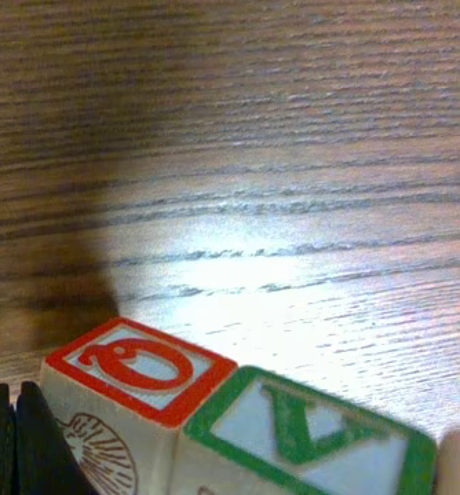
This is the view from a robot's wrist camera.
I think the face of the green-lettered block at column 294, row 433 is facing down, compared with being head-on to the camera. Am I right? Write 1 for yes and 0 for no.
0
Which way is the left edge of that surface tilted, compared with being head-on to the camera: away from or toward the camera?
toward
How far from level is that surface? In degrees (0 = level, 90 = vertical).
87 deg
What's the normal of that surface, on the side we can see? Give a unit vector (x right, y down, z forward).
(0.12, -0.93, -0.34)
